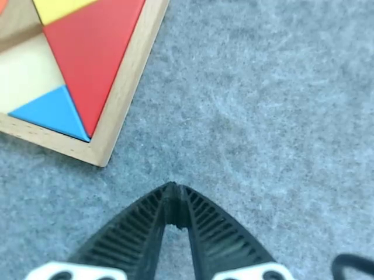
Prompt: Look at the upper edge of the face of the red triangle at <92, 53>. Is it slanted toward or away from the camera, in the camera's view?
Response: away

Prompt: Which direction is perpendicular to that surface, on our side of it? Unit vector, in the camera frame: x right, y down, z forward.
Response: x=-0.06, y=-0.13, z=-0.99

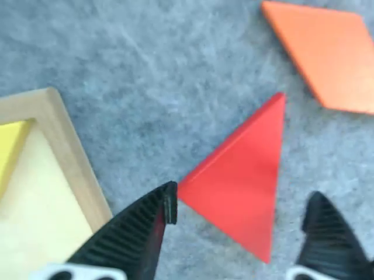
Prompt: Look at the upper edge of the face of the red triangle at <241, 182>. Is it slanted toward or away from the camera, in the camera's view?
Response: toward

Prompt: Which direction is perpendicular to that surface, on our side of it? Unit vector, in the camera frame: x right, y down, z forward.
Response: x=-0.01, y=0.43, z=-0.90

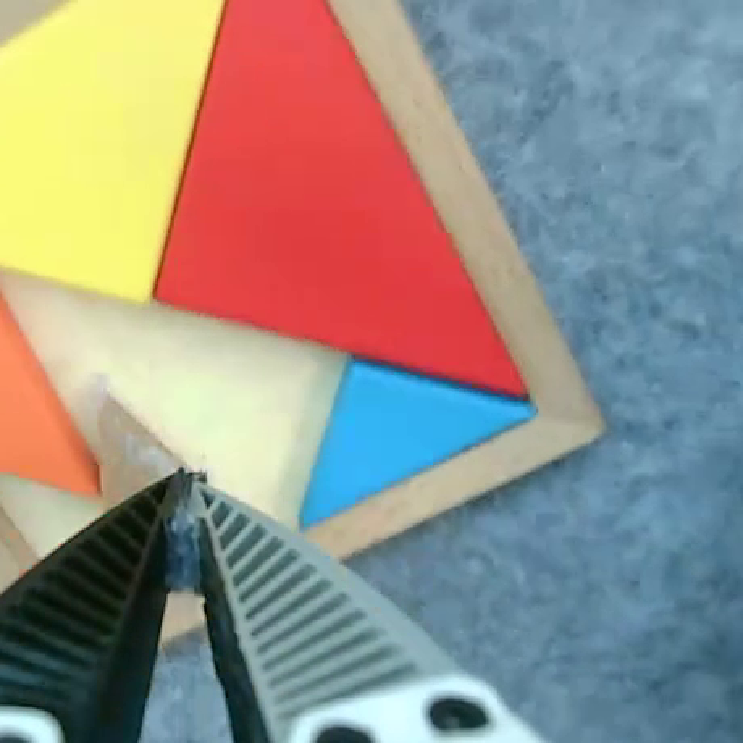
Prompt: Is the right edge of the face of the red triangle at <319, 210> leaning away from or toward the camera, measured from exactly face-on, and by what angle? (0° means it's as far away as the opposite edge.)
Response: away by 5 degrees

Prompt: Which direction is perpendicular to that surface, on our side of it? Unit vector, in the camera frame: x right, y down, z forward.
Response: x=0.15, y=0.24, z=-0.96

